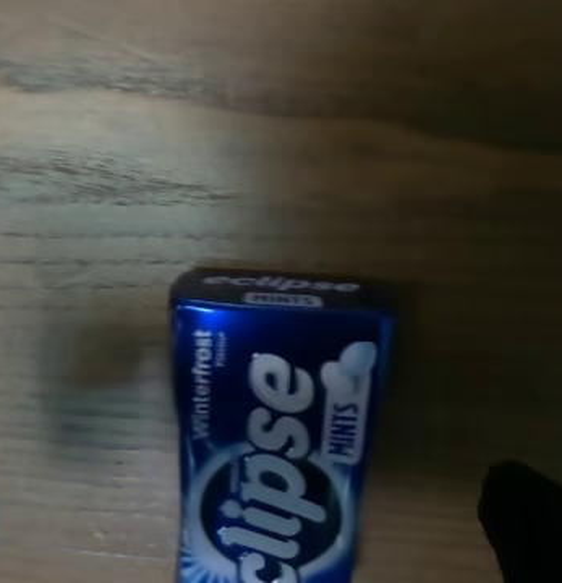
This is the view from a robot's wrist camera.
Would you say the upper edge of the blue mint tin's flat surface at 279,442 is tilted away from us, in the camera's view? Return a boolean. false
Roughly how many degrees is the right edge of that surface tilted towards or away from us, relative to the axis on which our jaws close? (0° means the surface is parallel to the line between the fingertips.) 2° towards us
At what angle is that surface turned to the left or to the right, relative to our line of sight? 1° to the right
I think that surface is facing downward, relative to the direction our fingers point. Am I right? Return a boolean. false
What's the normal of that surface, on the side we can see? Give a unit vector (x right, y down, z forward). (0.02, 0.24, -0.97)
